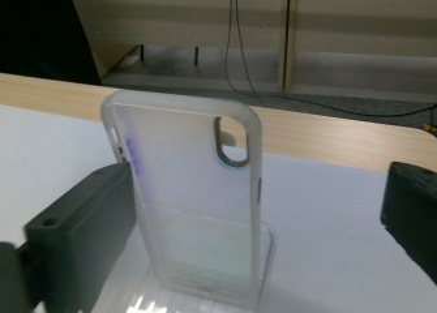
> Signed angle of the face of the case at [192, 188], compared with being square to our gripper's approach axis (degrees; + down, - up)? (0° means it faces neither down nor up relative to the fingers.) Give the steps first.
Normal (right, down, forward): [-0.28, 0.65, -0.70]
Fingers: [0.04, -0.31, 0.95]
Result: 25
